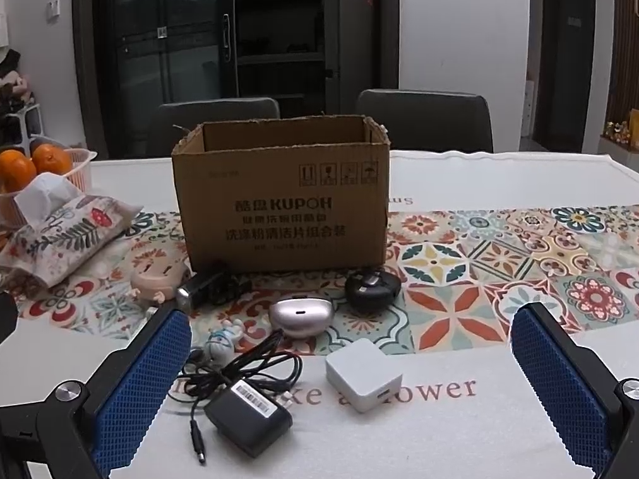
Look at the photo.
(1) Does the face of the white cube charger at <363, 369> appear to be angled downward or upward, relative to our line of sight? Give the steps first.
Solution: Normal (right, down, forward): [-0.04, -0.86, -0.51]
Result: up
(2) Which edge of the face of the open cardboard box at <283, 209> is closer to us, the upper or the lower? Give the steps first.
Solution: Normal (right, down, forward): [0.05, 0.53, -0.85]
Result: upper
